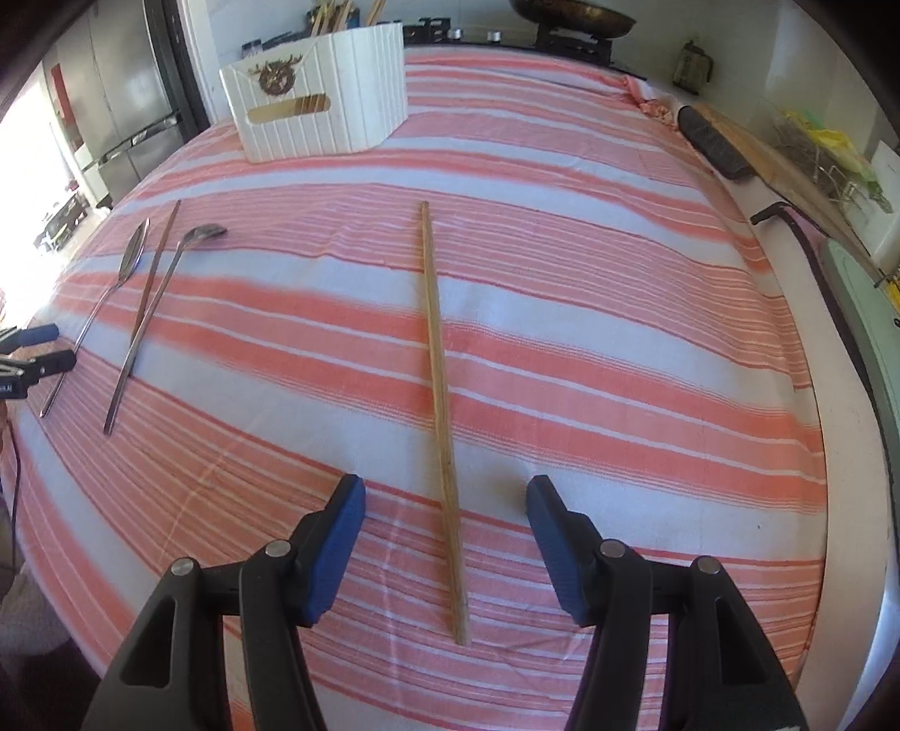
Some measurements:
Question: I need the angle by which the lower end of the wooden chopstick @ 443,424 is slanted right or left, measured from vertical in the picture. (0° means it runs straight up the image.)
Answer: Right by 5 deg

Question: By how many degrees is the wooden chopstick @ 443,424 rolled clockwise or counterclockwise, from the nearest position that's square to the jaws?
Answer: Counterclockwise by 7 deg

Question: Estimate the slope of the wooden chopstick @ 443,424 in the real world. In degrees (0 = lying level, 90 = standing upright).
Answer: 1 deg

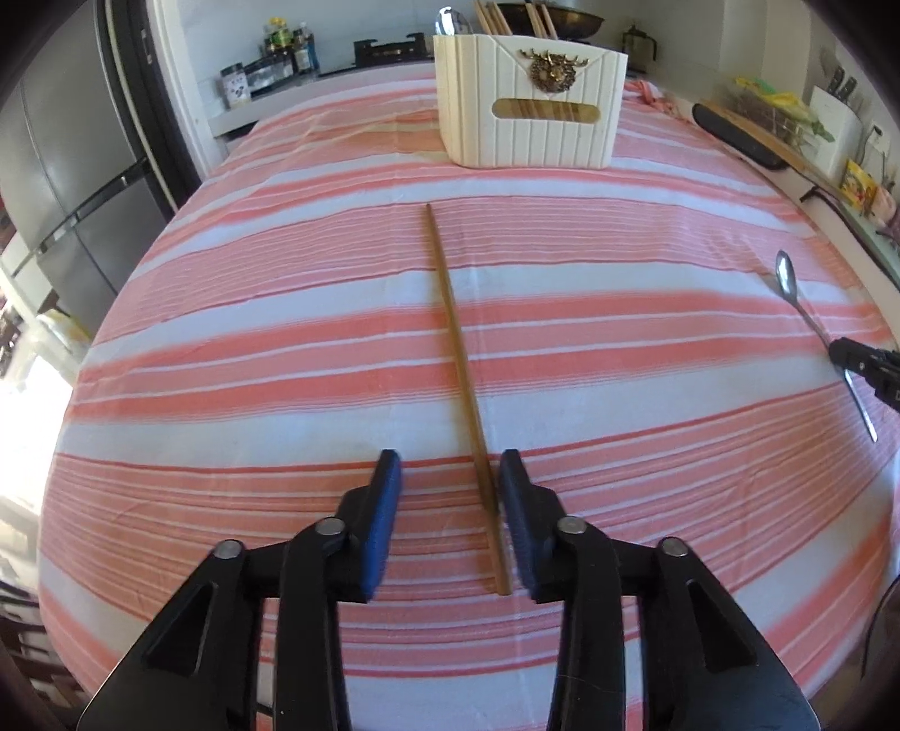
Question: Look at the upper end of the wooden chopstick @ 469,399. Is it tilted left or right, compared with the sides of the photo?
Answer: Left

